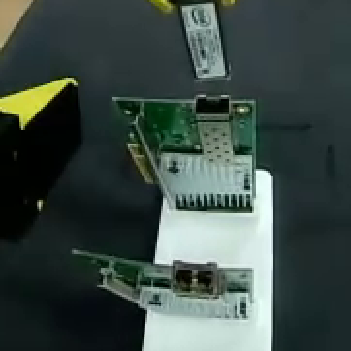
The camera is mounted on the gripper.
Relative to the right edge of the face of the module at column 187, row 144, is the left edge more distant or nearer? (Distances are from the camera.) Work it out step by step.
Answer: Normal (right, down, forward): x=-0.12, y=0.88, z=-0.46
Result: more distant
